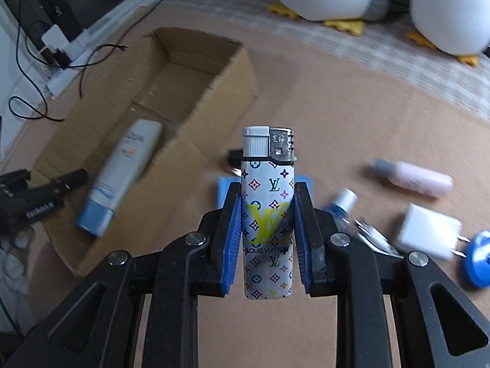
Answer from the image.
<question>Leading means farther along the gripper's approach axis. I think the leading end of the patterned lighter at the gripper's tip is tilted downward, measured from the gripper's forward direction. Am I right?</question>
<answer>no</answer>
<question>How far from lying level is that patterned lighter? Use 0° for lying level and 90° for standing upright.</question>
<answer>27°</answer>
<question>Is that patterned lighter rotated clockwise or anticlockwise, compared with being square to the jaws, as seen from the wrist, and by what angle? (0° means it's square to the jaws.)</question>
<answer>0°</answer>
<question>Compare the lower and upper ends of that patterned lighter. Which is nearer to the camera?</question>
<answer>upper</answer>
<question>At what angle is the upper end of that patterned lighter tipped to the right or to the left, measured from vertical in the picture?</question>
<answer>0°</answer>
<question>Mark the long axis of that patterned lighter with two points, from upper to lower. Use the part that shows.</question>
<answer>(x=266, y=126) and (x=267, y=299)</answer>
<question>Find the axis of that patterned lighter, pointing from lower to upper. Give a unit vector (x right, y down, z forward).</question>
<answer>[0.00, -1.00, -0.09]</answer>
